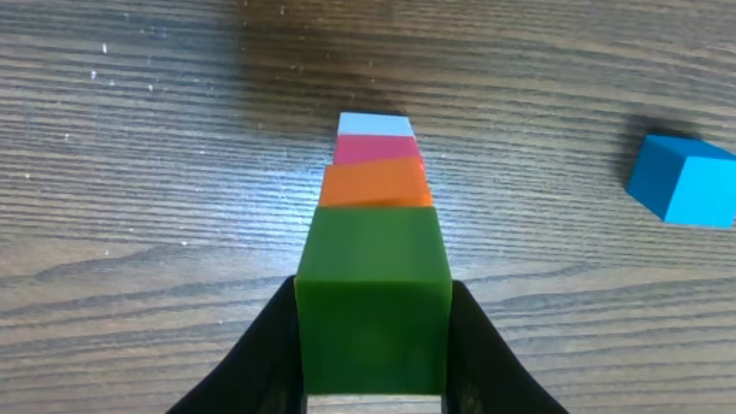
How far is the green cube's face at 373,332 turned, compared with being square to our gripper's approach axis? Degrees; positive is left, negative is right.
-5

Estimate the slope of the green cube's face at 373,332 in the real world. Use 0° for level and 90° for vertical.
6°

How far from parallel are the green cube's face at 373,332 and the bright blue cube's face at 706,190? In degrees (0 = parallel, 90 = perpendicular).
5°

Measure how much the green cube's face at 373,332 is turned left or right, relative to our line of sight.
0°

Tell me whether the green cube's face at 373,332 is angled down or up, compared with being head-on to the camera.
Down

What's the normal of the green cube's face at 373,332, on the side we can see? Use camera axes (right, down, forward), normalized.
[-0.01, 0.32, -0.95]

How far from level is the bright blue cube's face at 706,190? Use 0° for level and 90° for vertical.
3°

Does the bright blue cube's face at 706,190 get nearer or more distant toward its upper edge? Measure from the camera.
Nearer

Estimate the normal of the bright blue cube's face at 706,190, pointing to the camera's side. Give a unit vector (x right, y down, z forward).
[-0.03, 0.40, -0.92]

